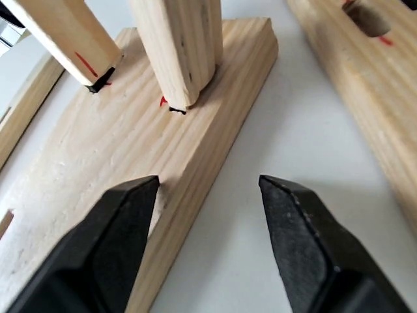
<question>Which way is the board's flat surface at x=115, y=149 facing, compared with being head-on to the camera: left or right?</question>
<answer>Left</answer>
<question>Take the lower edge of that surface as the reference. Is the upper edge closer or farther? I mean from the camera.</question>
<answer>Farther</answer>
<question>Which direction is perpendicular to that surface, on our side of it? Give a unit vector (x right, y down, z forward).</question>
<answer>[-0.31, -0.44, -0.84]</answer>
